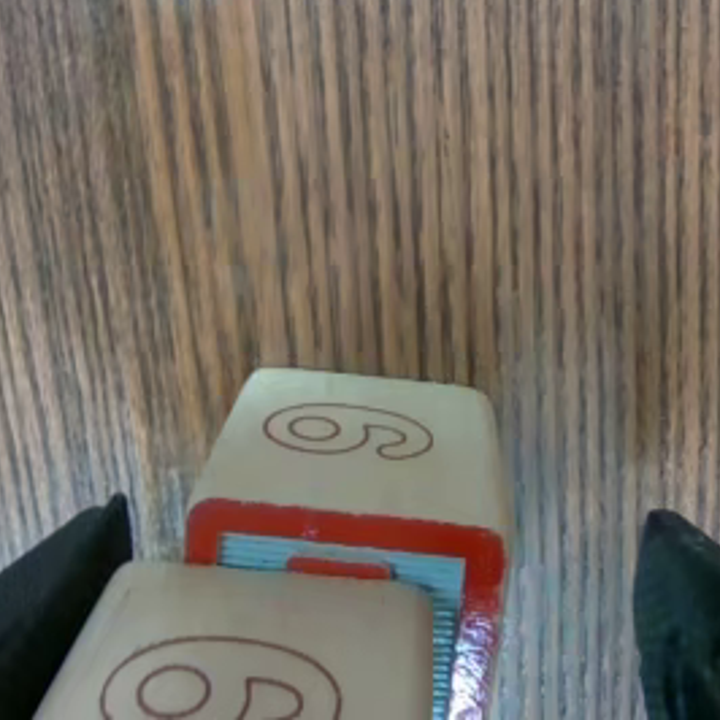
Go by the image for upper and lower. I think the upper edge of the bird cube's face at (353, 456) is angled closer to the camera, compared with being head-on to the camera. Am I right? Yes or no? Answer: no
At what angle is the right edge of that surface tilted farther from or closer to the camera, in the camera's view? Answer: 7° farther from the camera
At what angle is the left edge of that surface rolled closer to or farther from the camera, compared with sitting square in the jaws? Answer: 4° closer to the camera
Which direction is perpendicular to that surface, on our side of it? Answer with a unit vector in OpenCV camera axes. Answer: (0.07, -0.90, -0.43)
